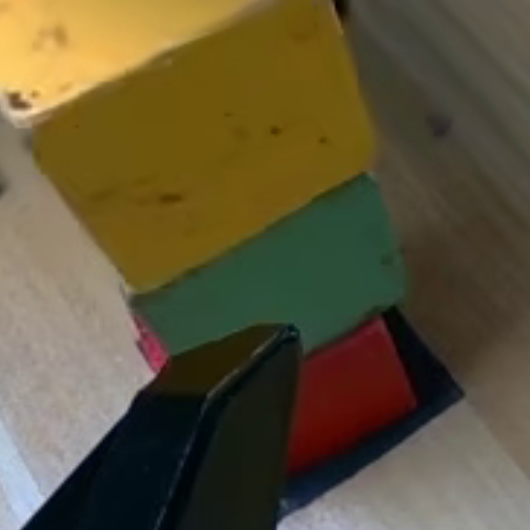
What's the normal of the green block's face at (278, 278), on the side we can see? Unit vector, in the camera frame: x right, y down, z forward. x=0.44, y=0.69, z=-0.57
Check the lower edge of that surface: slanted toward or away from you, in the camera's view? away
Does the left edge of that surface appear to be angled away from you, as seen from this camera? no
